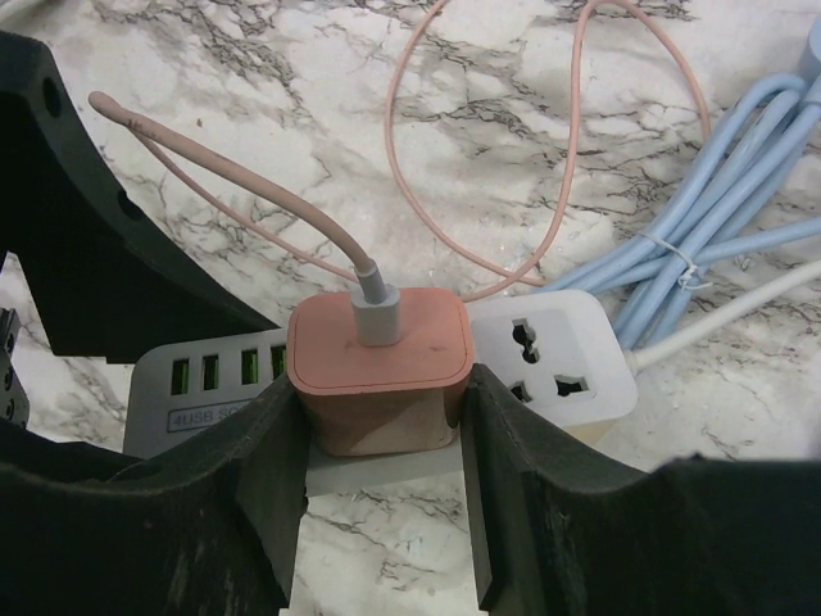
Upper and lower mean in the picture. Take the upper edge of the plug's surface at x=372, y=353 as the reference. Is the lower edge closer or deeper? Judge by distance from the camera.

Closer

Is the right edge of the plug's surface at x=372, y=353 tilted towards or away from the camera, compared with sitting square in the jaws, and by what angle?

1° away

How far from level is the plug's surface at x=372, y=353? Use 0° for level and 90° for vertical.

32°

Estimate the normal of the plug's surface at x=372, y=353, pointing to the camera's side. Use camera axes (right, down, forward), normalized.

(-0.02, -0.55, -0.84)

